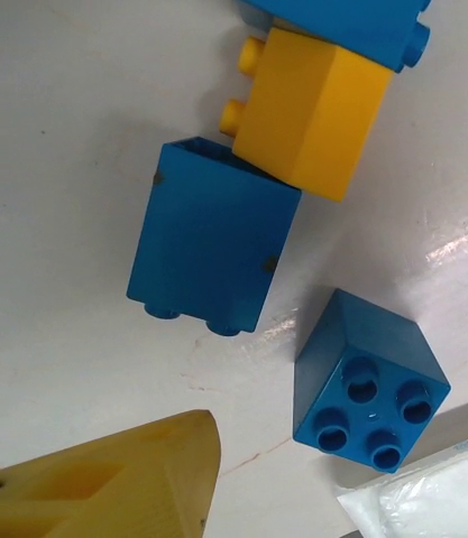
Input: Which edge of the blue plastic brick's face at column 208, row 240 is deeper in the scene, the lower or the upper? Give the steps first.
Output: Normal (right, down, forward): [-0.13, 0.31, -0.94]
Result: The lower edge
